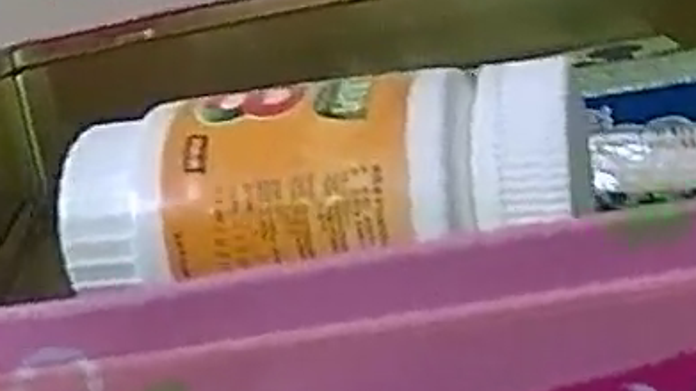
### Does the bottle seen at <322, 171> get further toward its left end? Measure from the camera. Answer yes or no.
yes

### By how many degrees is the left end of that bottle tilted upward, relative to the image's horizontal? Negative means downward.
-10

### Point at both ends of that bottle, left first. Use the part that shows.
<55, 220> and <588, 127>

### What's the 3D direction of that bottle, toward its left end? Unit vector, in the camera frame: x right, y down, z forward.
x=-0.96, y=0.16, z=0.24

